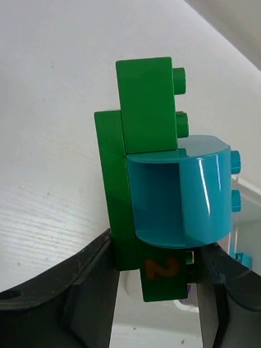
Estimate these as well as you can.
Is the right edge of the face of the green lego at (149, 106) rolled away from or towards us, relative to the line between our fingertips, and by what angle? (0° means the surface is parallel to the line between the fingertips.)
5° away from us
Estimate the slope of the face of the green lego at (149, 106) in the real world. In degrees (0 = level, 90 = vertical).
43°
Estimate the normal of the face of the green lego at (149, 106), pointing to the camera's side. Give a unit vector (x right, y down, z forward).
[-0.05, 0.13, -0.99]
